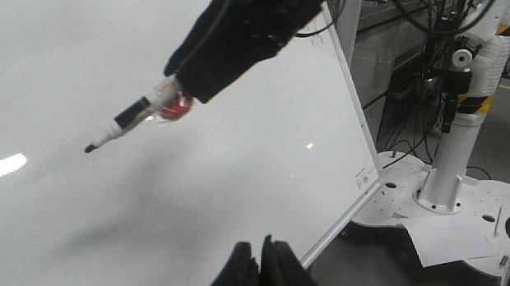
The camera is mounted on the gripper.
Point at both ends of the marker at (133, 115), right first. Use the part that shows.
(179, 81) and (85, 151)

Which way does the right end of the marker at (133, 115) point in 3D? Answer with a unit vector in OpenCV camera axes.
(0.78, -0.61, 0.12)

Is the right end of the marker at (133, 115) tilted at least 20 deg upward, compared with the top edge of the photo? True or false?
True.

